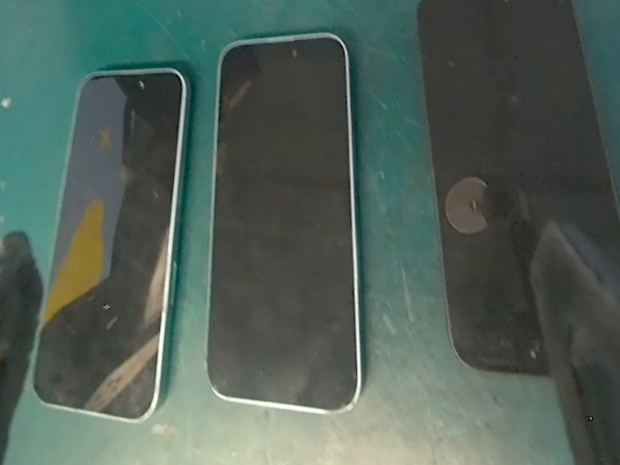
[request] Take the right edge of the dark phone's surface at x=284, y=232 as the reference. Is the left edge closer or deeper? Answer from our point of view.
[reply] deeper
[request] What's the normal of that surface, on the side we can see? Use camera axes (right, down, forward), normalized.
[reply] [-0.29, 0.02, -0.96]
